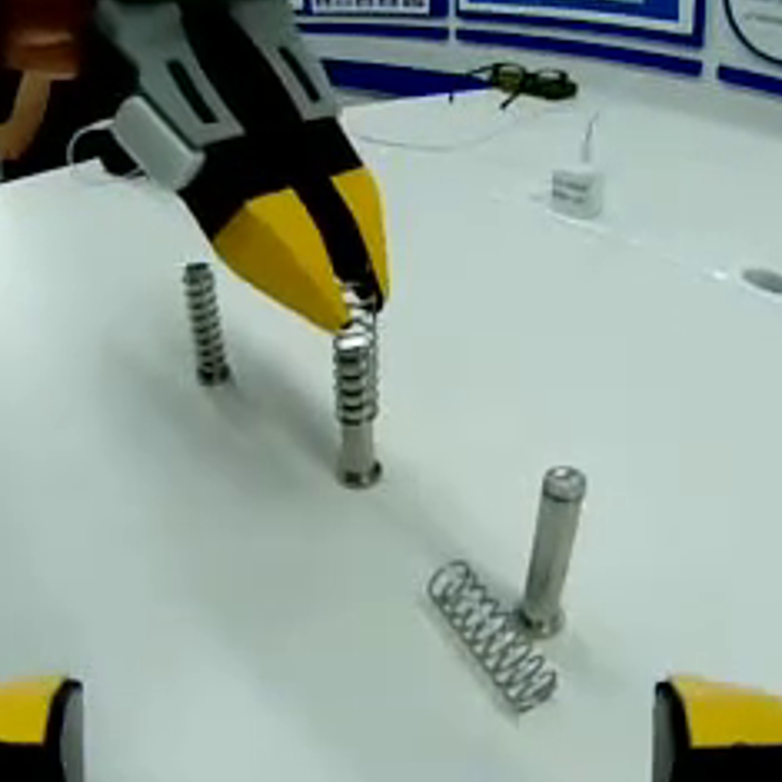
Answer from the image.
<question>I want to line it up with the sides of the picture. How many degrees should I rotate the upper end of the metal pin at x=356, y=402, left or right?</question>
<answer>turn it right by 2°</answer>
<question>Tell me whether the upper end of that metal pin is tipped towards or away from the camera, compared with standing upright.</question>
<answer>towards</answer>
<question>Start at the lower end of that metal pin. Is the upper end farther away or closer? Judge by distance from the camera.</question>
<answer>closer</answer>
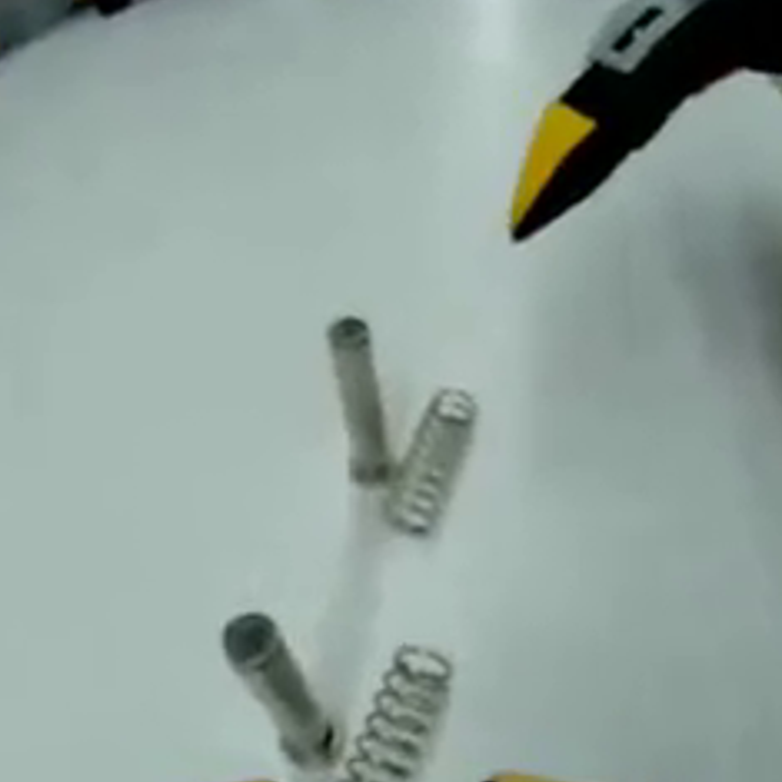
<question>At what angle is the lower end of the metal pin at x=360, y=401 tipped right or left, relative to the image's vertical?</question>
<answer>right by 10°</answer>
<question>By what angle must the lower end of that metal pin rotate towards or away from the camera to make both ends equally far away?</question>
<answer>turn it towards the camera by 43°</answer>
